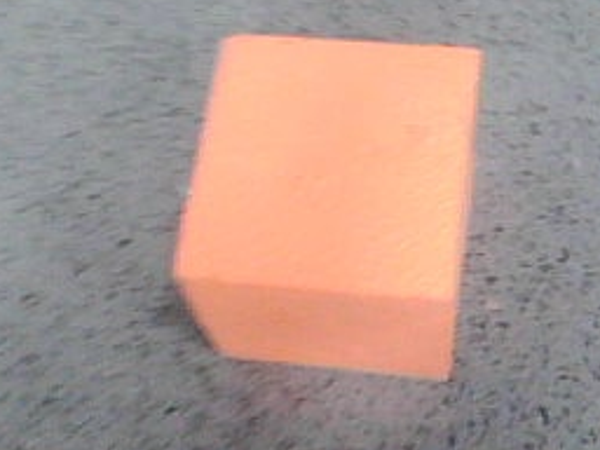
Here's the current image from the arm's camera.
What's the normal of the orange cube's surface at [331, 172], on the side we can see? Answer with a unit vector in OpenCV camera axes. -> [-0.12, -0.39, -0.91]
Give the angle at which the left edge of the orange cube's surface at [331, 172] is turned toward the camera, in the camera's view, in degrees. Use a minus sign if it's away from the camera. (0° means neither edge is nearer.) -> -6
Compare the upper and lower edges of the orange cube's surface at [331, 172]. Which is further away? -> The upper edge
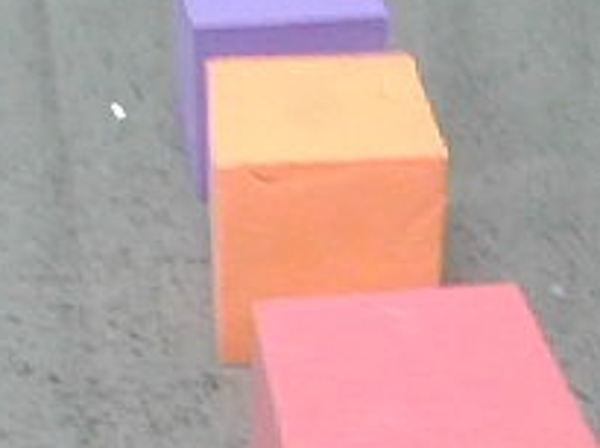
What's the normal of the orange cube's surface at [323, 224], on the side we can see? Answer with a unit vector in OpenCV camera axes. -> [0.07, 0.42, -0.91]
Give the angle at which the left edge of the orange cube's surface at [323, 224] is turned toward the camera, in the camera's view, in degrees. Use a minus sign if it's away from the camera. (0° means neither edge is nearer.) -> 5
